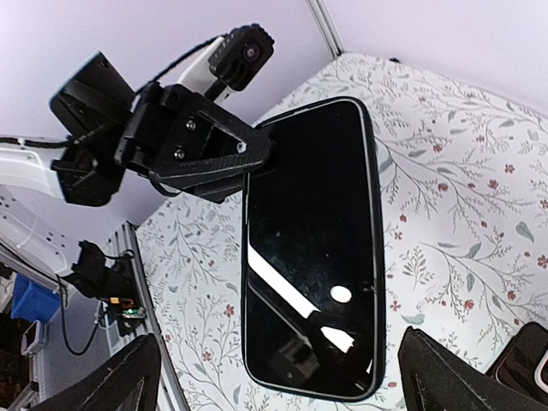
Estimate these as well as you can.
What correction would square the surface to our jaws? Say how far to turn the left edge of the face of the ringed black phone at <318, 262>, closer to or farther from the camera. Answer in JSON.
{"turn": "closer", "degrees": 33}
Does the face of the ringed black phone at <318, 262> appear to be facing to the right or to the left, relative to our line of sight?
Left.
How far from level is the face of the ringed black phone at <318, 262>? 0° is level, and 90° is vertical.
21 degrees.
